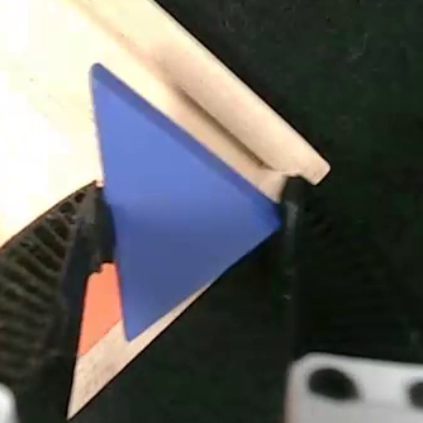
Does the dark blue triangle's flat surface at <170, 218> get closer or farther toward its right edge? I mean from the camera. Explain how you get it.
Normal (right, down, forward): [-0.10, 0.48, -0.87]
Result: Closer.
